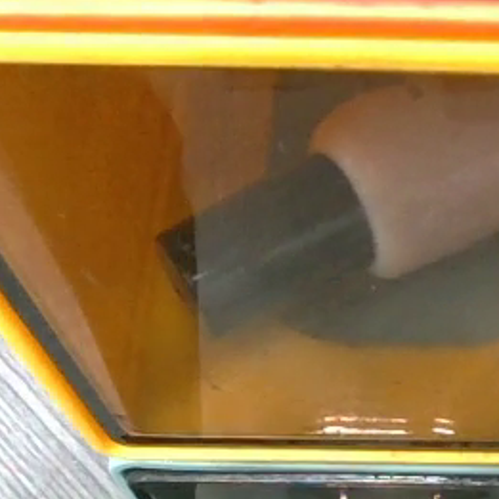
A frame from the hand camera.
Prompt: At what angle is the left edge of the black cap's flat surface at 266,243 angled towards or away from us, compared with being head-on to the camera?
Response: away by 7°

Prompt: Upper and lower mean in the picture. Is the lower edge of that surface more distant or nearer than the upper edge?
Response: more distant

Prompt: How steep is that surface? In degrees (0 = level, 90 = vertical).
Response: 90°

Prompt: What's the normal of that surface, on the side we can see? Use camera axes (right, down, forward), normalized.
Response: (-0.08, 0.79, -0.61)

